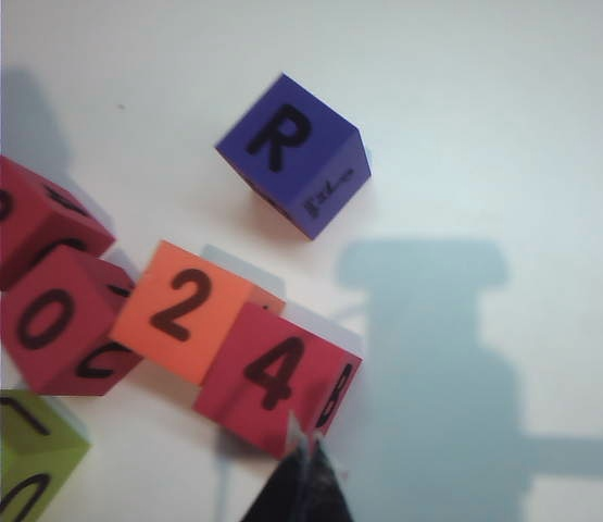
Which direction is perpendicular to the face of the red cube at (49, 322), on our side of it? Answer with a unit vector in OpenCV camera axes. x=-0.24, y=-0.23, z=-0.94
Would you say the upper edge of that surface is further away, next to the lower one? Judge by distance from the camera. yes
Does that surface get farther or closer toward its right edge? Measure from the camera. closer
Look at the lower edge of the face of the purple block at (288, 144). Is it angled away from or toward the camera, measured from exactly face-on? toward
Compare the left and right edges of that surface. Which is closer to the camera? right
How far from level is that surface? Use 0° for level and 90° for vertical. 1°
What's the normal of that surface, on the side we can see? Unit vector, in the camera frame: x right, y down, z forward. x=-0.26, y=-0.23, z=-0.94
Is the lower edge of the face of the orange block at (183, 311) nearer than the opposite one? yes
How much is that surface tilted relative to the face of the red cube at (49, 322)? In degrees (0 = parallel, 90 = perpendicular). 0°
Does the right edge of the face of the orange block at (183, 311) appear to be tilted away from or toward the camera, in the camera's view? toward
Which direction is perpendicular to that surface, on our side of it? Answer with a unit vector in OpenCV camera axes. x=-0.25, y=-0.23, z=-0.94
